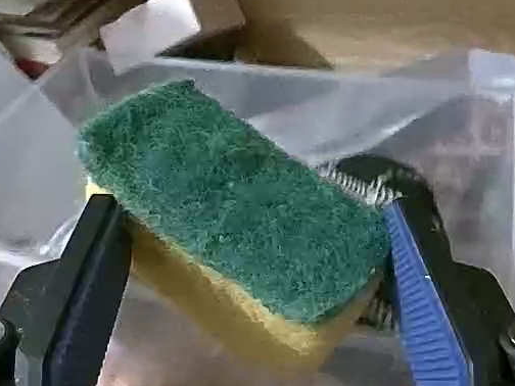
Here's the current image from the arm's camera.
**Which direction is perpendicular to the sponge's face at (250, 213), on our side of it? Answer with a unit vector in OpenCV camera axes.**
[0.05, -0.59, -0.81]

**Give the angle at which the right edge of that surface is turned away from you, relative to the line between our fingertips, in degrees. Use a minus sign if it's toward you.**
2

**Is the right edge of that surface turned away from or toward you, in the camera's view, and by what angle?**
3 degrees away from me

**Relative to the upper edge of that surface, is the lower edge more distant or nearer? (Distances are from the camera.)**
Nearer

